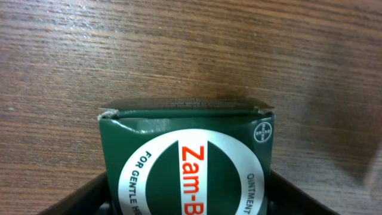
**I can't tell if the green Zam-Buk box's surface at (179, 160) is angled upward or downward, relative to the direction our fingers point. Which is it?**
up

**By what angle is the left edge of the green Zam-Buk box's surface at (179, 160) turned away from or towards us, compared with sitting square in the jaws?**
3 deg towards

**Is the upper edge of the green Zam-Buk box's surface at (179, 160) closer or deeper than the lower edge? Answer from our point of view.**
closer

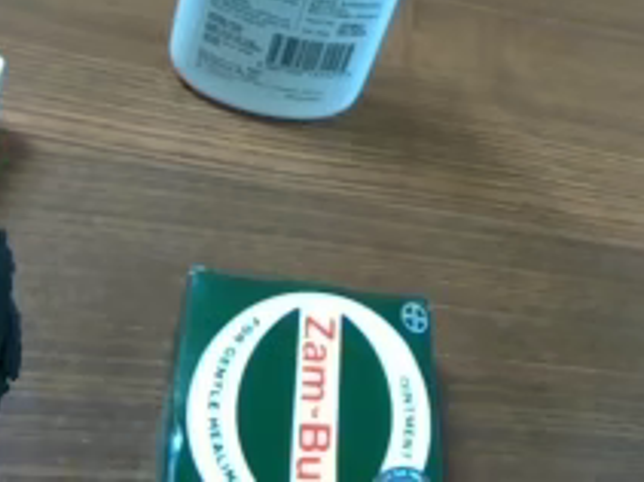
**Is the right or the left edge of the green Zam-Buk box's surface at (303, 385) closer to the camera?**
left

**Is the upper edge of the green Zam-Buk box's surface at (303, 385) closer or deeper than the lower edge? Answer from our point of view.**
deeper

